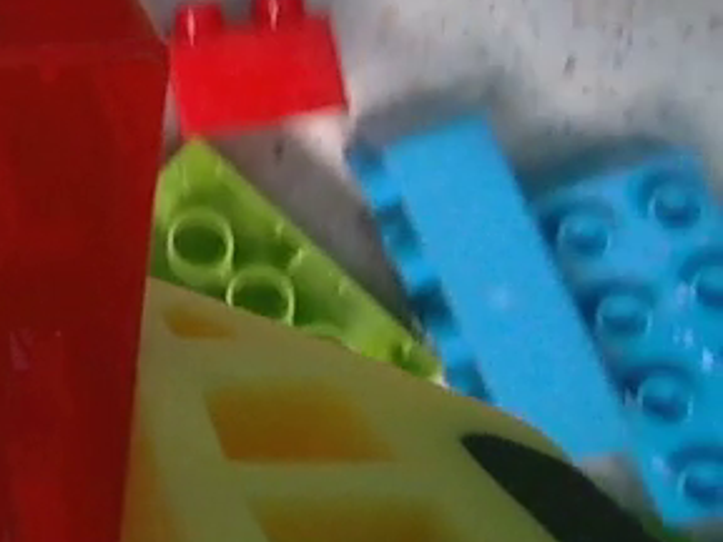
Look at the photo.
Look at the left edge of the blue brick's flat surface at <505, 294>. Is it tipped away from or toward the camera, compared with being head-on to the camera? toward
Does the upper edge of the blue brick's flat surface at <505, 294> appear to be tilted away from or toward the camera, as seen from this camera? toward
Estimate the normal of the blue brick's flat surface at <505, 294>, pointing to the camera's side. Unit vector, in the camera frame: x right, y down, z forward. [0.14, 0.29, -0.95]
